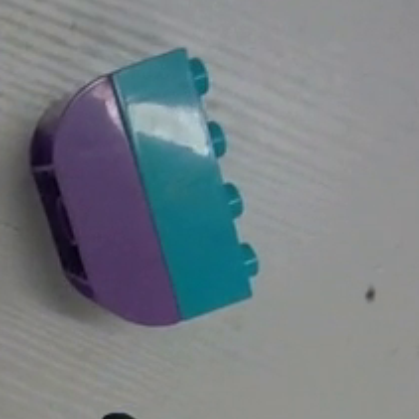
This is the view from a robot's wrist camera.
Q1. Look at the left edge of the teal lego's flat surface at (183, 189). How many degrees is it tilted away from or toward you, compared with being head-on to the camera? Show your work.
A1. Normal (right, down, forward): (0.41, 0.02, -0.91)
Result: Toward by 23°.

